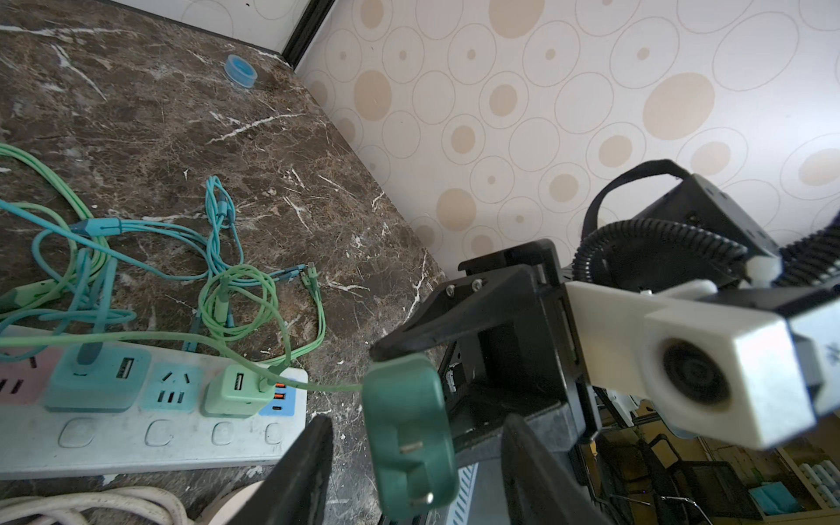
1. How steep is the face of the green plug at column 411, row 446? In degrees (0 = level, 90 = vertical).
58 degrees.
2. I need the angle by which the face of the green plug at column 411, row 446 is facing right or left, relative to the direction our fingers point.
1 degree left.
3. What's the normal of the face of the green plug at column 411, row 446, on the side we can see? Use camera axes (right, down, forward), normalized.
(0.01, -0.09, -1.00)
